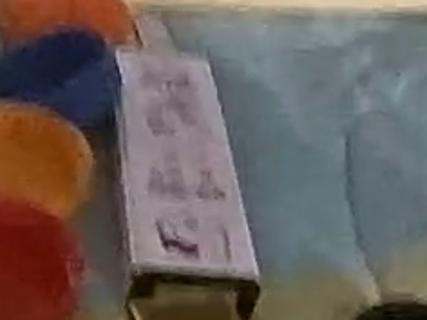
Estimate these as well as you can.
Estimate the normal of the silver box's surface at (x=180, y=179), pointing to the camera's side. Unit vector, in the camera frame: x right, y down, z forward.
(0.24, -0.78, -0.57)
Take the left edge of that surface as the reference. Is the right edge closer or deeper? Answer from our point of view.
Deeper
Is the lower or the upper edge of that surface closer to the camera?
The lower edge
